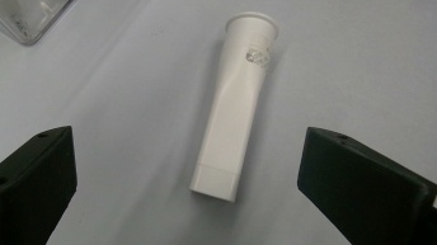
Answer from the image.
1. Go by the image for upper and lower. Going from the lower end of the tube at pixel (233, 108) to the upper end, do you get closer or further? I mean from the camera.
Further
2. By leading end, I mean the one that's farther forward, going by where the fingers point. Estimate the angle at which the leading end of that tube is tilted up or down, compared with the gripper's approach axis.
66 degrees up
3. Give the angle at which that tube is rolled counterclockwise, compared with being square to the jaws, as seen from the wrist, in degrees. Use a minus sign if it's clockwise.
-16
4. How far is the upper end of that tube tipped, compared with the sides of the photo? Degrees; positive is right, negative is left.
13
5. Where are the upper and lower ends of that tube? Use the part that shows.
(256, 12) and (213, 196)
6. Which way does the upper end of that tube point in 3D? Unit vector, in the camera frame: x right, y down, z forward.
x=0.22, y=-0.95, z=0.20
